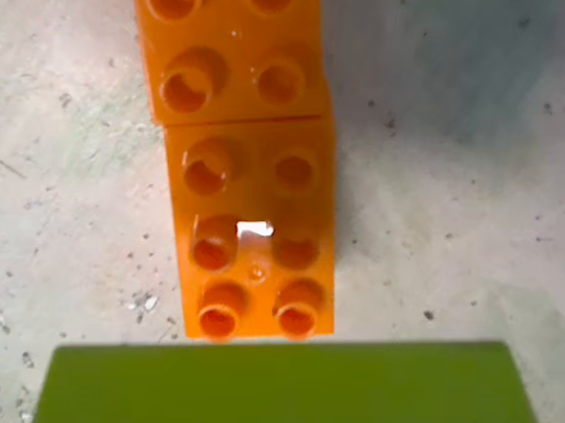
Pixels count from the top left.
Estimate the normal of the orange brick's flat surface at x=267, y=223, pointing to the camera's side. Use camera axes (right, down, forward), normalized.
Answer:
x=0.09, y=0.55, z=-0.83
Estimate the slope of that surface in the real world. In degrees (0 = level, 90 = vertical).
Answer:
4°
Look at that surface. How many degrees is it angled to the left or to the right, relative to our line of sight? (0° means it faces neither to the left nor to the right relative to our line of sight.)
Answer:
To the right by 5°
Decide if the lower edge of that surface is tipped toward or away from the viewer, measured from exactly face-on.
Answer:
Away from the viewer
